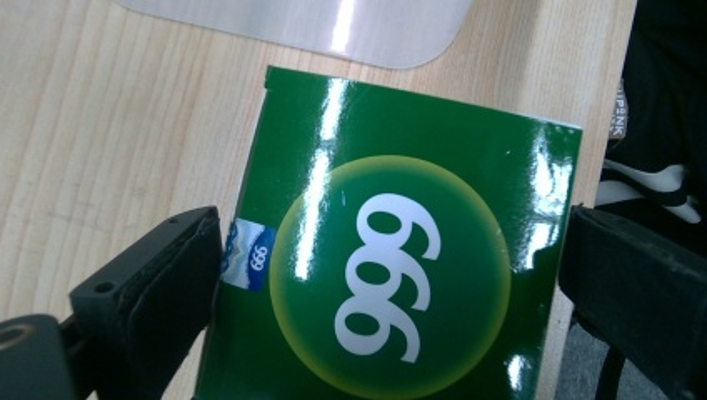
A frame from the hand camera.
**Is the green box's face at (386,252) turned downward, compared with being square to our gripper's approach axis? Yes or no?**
No.

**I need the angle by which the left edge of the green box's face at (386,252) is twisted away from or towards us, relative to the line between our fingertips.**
Away from us by 1 degree.

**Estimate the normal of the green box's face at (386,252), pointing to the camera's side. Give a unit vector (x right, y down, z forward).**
[-0.02, -0.06, -1.00]

